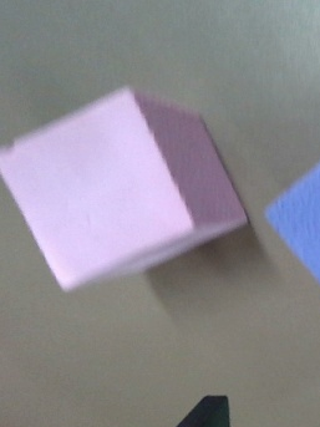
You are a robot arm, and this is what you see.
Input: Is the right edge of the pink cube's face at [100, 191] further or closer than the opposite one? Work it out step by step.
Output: Normal (right, down, forward): x=-0.48, y=0.03, z=-0.87
Result: Closer
